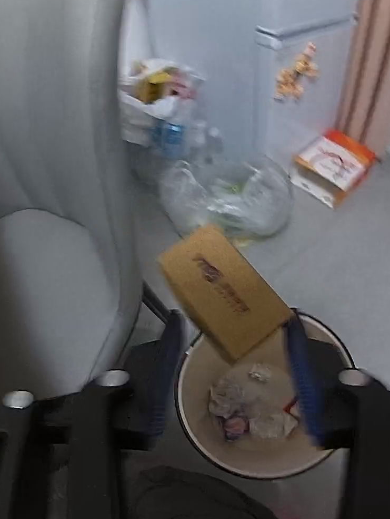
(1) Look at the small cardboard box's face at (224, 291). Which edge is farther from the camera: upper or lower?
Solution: upper
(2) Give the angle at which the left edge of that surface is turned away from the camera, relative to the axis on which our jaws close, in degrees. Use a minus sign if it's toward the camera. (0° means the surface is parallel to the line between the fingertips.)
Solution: -3
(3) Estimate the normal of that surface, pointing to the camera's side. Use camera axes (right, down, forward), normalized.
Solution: [-0.04, -0.38, -0.92]
